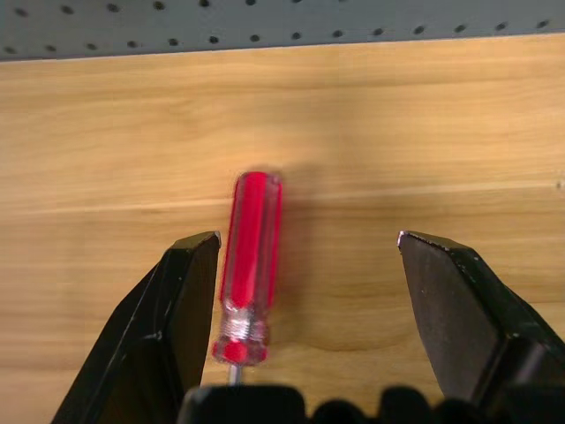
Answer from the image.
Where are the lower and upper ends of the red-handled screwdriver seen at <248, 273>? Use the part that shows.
<236, 384> and <259, 172>
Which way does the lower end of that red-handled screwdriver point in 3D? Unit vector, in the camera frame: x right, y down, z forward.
(-0.07, 0.90, -0.43)
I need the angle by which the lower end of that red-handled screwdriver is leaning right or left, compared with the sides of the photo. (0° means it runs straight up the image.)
left by 6 degrees
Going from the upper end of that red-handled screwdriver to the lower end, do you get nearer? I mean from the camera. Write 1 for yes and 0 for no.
1
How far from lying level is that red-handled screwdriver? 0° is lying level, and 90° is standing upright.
5 degrees
